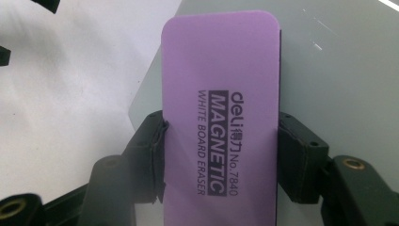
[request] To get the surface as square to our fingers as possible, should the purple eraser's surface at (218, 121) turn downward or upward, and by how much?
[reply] Turn it downward by 16 degrees.
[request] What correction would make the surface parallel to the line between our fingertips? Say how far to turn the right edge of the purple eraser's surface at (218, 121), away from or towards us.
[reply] Turn it away from us by 11 degrees.
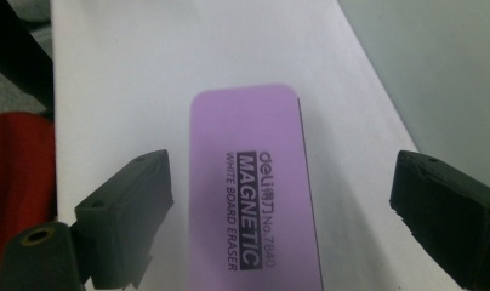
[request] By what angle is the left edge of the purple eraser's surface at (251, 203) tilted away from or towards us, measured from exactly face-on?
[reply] Away from us by 4 degrees.
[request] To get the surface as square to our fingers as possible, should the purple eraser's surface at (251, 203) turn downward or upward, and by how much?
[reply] Turn it downward by 38 degrees.
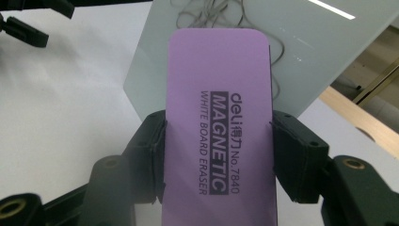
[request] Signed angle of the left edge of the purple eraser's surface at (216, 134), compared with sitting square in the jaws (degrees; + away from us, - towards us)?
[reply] 3
